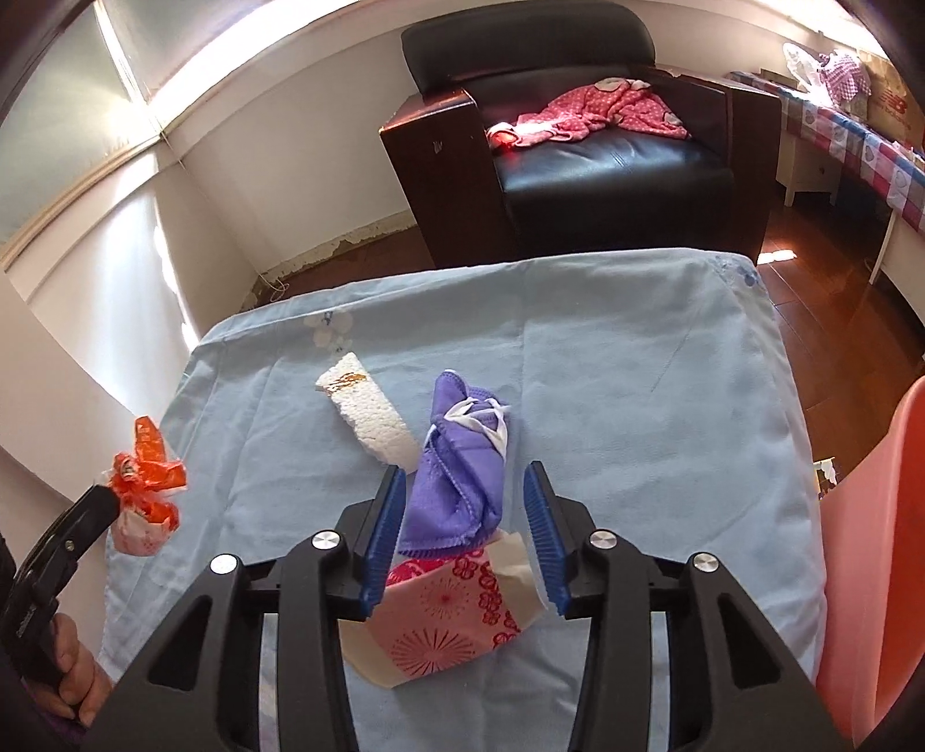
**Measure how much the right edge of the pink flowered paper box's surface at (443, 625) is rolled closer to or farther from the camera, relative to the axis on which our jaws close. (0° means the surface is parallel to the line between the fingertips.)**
Farther by 2 degrees.

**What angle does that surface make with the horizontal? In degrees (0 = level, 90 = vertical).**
38 degrees.

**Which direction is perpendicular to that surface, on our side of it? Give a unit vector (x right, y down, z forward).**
(0.04, -0.05, -1.00)

